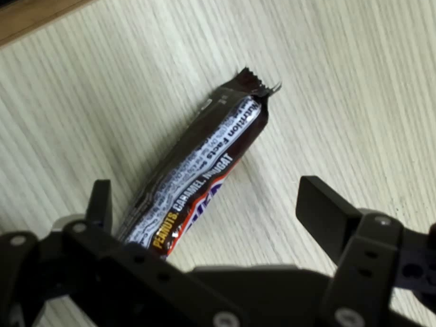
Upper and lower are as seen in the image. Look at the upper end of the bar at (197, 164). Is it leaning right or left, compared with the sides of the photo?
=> right
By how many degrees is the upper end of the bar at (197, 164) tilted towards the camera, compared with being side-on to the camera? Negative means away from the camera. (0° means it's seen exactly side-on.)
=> 8
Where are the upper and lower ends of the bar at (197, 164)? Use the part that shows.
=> (260, 72) and (136, 252)
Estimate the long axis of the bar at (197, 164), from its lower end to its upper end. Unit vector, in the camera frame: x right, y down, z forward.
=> [0.57, -0.82, -0.09]
